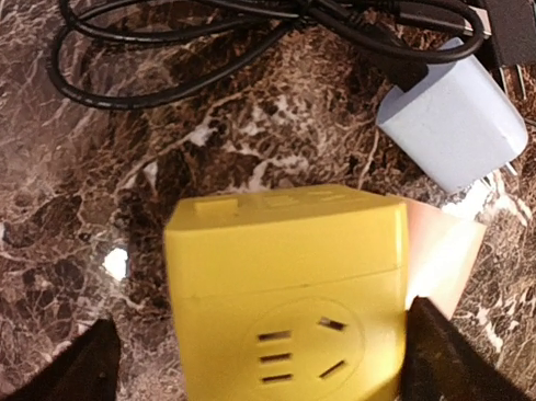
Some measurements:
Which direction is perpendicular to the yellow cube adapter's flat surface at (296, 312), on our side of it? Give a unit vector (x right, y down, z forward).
x=0.18, y=0.14, z=-0.97
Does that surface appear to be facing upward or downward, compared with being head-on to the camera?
down
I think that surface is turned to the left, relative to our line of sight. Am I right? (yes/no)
no
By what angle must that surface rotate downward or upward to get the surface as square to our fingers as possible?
turn it down by 25°
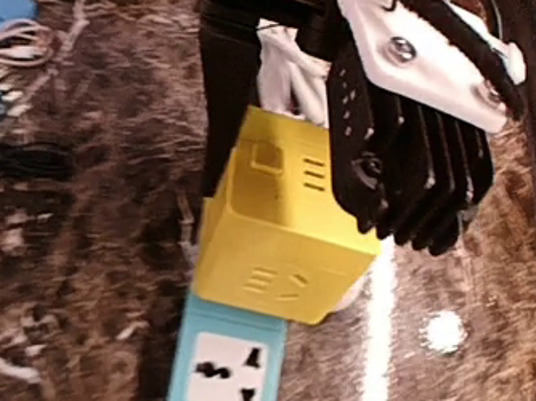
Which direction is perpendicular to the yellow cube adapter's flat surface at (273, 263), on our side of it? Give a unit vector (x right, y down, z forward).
x=-0.05, y=0.76, z=-0.65
